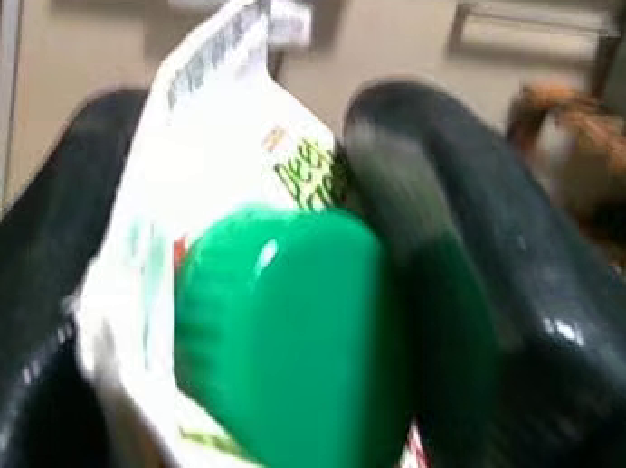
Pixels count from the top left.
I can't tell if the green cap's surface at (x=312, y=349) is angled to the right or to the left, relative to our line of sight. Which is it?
right
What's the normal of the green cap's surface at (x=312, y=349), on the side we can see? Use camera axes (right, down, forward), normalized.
x=0.50, y=0.02, z=-0.87
